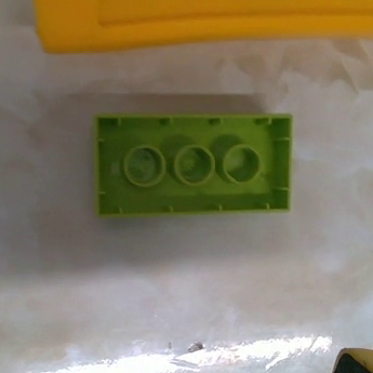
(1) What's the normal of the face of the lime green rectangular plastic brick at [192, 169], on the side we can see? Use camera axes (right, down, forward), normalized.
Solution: [0.29, 0.03, -0.96]
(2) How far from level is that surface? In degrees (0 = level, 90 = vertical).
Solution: 1 degree.
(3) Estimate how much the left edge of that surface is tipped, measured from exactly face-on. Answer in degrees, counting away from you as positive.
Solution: -18
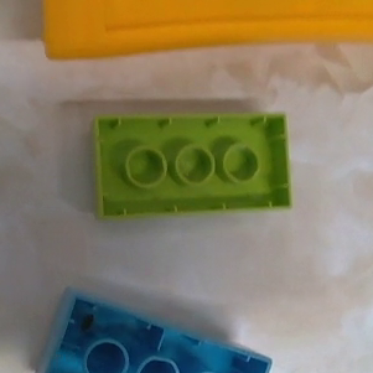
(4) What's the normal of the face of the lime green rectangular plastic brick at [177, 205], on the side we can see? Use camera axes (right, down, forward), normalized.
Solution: [0.35, -0.08, -0.93]
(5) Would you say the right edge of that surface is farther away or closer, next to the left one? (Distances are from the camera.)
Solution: Farther away.
